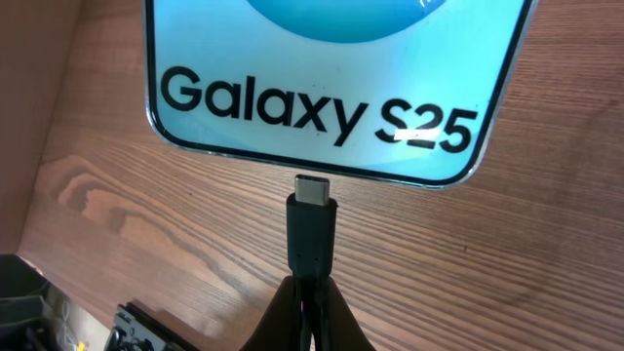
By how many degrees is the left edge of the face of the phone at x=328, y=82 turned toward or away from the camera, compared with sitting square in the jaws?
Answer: 5 degrees away
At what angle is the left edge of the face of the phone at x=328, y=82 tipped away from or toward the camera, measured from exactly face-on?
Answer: 2 degrees away
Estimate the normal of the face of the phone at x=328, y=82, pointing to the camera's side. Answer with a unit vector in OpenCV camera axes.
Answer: (-0.08, 0.29, -0.95)
